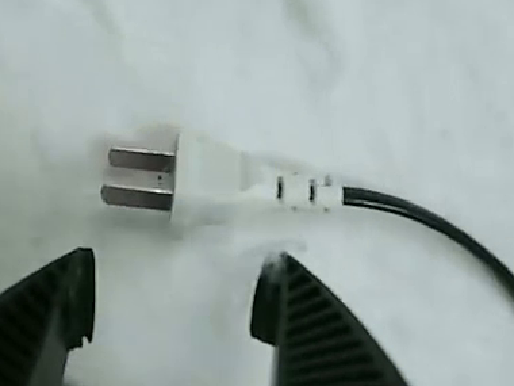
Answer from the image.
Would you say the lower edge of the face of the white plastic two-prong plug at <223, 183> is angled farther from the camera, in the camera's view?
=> Yes
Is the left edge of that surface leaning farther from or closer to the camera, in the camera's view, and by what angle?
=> 0 degrees
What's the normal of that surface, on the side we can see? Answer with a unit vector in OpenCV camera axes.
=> x=0.06, y=0.33, z=-0.94
